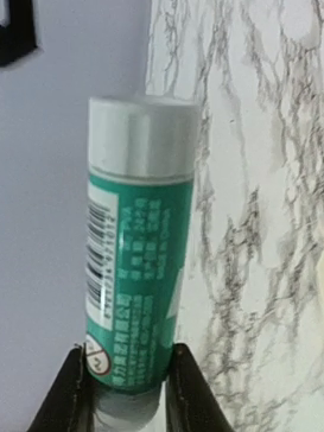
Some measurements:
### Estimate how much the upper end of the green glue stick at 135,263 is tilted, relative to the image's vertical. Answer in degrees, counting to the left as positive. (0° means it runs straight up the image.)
-5

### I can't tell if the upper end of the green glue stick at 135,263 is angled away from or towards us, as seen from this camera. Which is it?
towards

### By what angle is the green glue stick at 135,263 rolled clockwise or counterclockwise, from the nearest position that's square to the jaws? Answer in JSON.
{"direction": "CW", "degrees": 5}

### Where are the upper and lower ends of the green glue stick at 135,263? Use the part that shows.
149,96 and 118,431

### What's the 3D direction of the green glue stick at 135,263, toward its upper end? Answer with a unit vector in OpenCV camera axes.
(0.10, -0.93, -0.37)

